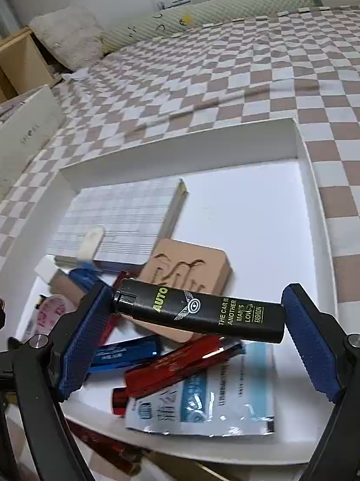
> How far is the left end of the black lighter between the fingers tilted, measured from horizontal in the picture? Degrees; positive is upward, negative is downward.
10
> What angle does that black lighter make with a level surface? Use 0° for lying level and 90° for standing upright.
14 degrees
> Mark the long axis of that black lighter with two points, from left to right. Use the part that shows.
(113, 294) and (285, 325)
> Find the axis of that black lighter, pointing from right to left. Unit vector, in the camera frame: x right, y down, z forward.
[-0.96, -0.15, 0.23]
